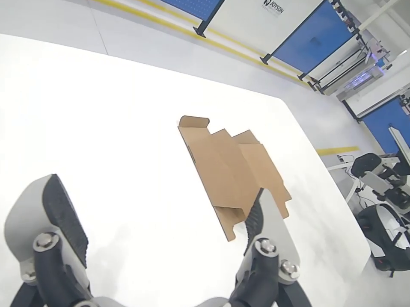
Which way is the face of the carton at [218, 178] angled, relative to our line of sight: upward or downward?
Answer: Upward.
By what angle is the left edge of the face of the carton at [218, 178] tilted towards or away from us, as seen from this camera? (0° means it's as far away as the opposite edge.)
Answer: 6 deg away from us.
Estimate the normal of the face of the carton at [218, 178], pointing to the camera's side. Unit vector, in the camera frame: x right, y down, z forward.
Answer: [-0.16, -0.32, -0.93]
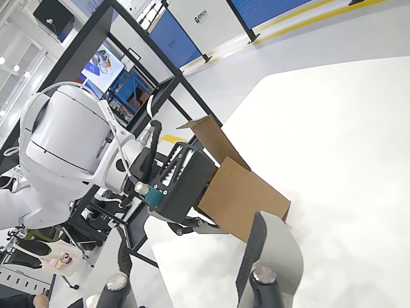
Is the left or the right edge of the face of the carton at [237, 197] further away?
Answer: The right edge.
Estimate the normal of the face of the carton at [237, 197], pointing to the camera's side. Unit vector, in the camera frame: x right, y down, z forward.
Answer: [0.33, -0.04, -0.94]
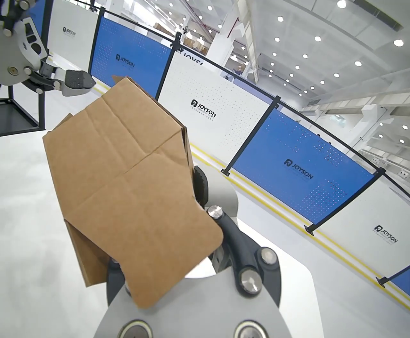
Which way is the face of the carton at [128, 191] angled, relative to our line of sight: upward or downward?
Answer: Upward.
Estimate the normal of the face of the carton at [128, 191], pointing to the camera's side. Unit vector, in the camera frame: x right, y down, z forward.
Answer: [-0.06, -0.43, -0.90]
